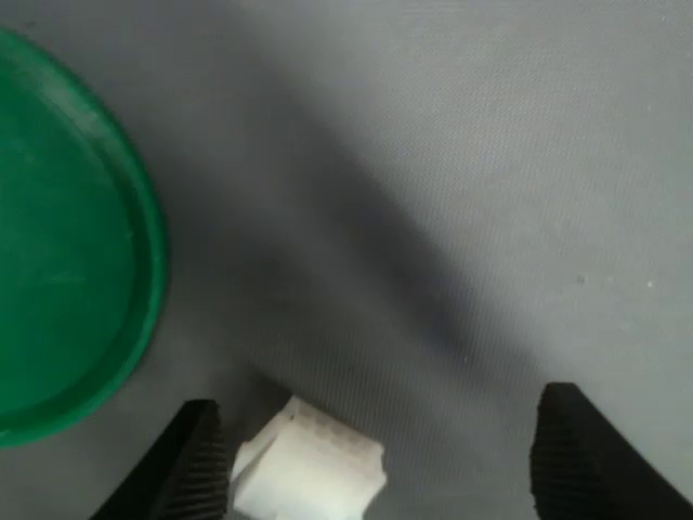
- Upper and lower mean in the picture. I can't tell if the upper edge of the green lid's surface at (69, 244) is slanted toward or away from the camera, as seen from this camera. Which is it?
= toward the camera
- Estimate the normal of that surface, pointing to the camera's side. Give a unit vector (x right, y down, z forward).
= [0.01, 0.31, -0.95]
